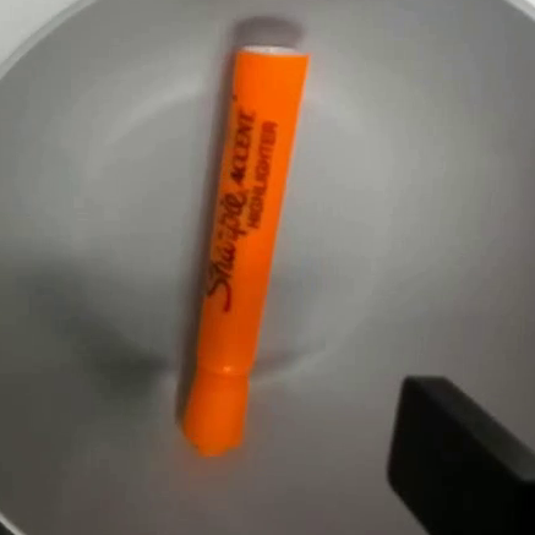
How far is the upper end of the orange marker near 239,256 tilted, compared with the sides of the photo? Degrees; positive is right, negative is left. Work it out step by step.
Ends: upper 272,47; lower 208,455
Result: 9

